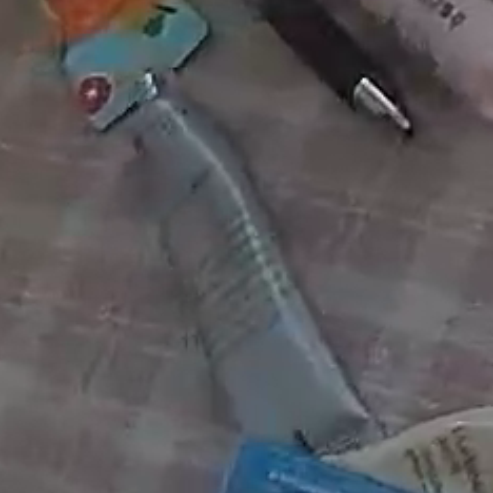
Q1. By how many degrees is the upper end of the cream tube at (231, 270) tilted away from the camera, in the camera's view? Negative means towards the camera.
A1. 32

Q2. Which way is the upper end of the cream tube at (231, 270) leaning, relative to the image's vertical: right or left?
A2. Left.

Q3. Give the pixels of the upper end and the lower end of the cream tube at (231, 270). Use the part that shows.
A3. (154, 72) and (318, 464)

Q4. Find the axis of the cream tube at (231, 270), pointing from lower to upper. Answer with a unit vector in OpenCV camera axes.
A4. (-0.34, -0.77, 0.53)

